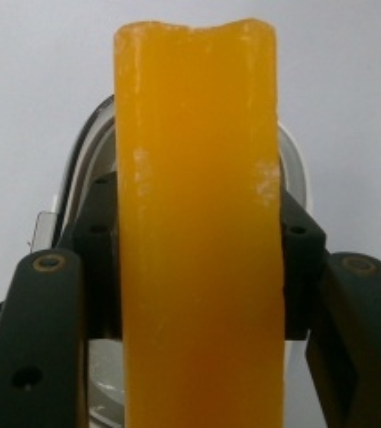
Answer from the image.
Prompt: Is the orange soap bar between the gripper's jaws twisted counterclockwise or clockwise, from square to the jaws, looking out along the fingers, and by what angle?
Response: CCW by 4°

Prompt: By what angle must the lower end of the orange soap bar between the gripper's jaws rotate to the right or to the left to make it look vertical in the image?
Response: Turn it left by 3°

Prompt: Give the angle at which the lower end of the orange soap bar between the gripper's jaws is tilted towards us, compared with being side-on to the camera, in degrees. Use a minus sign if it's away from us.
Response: -1

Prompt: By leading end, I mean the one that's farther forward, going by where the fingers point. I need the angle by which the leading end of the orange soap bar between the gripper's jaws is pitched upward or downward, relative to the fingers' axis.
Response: Up by 72°

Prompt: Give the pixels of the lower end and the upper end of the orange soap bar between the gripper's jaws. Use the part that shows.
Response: x=214, y=427 and x=190, y=17

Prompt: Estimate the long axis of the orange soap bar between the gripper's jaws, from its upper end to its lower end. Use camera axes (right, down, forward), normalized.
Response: [0.06, 1.00, 0.00]

